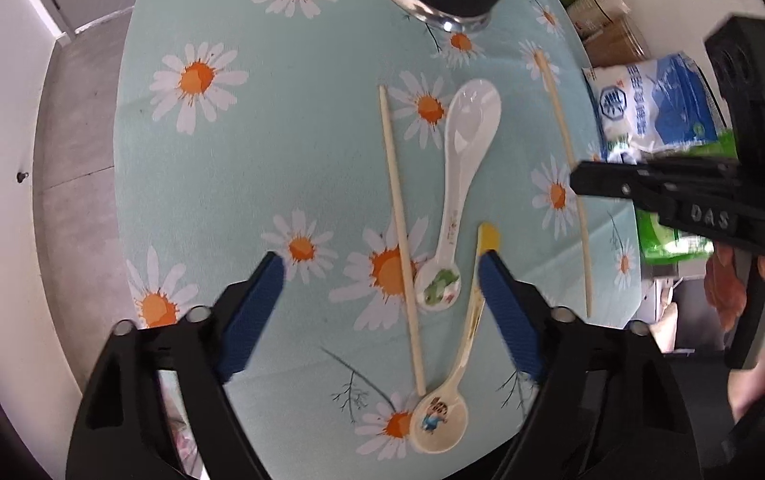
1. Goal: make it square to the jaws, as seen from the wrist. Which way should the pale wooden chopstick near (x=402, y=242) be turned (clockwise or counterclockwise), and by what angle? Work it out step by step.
Ends: upper (x=381, y=85); lower (x=422, y=396)
Axis, lower to upper (right, down, forward): [-0.13, -0.99, -0.03]
Fingers: [0.00, -0.46, 0.89]
Result: Turn it 8° CW
